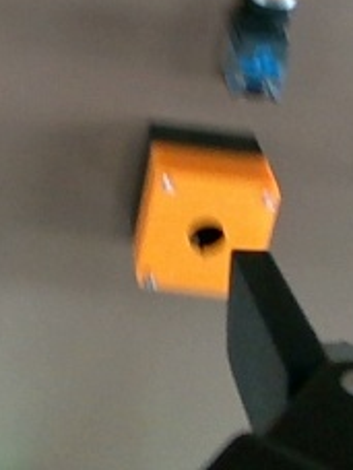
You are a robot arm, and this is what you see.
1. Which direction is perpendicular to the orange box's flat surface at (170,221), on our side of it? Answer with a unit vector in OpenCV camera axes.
[0.08, 0.57, -0.81]
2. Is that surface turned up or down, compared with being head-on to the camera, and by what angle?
34° down
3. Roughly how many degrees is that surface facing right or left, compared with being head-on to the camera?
5° right
